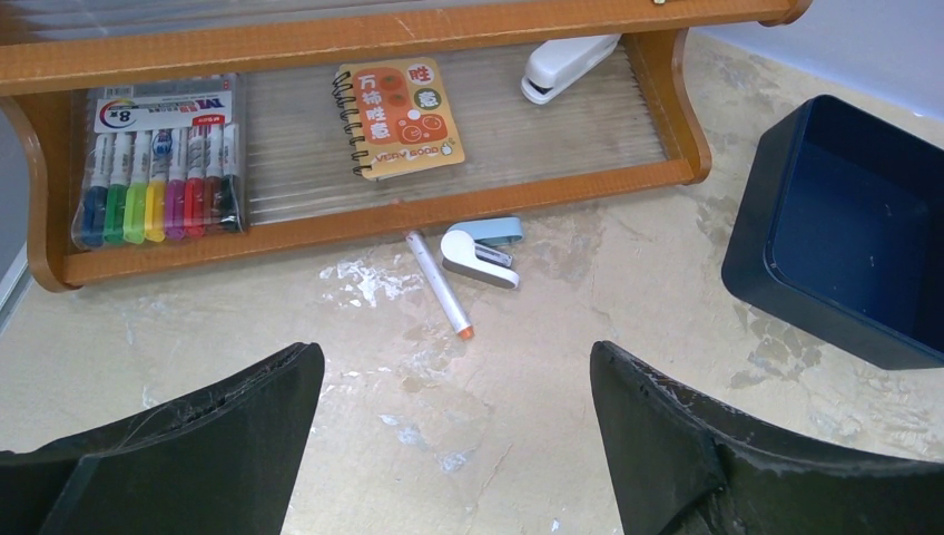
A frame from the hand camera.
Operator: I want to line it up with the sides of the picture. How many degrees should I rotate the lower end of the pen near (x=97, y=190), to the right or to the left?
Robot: Turn it 9° right
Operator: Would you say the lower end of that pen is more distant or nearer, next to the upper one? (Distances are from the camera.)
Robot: Nearer
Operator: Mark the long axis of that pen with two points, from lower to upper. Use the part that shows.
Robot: (x=89, y=246) and (x=106, y=132)
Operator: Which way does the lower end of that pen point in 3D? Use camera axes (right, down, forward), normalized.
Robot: (0.17, 0.91, -0.39)
